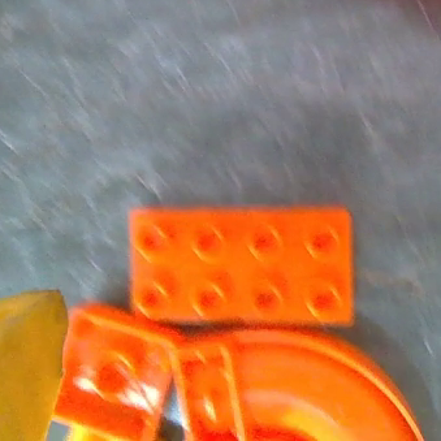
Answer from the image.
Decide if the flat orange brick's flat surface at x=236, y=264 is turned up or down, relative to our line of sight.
down

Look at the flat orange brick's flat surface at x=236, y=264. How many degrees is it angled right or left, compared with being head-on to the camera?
11° left

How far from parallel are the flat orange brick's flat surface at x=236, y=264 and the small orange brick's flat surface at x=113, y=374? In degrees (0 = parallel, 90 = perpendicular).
2°

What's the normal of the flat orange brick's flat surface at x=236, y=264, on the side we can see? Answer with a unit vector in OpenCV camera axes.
[-0.21, 0.07, -0.97]

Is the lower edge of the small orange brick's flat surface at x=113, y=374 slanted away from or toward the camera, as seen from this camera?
away

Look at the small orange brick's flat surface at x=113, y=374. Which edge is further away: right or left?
left

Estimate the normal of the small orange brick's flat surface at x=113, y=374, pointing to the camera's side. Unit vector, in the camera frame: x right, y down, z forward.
[-0.25, 0.09, -0.96]

